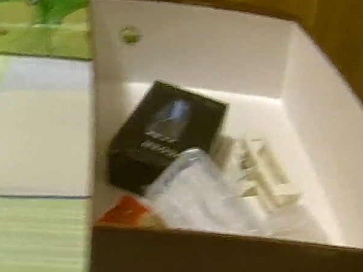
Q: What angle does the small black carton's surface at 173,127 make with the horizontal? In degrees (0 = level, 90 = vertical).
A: 1 degree
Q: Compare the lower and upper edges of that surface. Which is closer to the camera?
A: The lower edge
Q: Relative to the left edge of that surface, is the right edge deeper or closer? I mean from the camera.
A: Deeper
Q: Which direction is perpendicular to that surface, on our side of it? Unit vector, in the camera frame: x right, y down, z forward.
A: x=0.18, y=-0.80, z=-0.57
